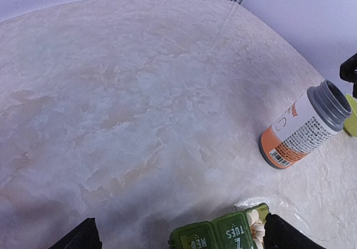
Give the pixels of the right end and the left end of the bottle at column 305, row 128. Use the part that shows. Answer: column 342, row 93 and column 266, row 160
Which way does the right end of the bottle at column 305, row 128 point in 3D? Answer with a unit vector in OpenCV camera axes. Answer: x=0.33, y=-0.60, z=-0.73
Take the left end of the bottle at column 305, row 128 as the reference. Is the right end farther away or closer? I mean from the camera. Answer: closer
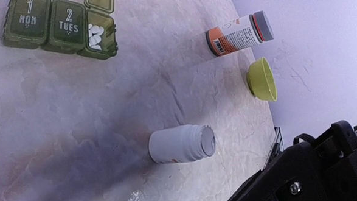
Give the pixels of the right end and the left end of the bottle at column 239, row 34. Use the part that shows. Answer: column 269, row 23 and column 209, row 46
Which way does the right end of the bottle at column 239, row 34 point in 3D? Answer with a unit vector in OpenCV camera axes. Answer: x=0.78, y=-0.27, z=-0.57
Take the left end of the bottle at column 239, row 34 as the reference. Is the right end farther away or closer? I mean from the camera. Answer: closer
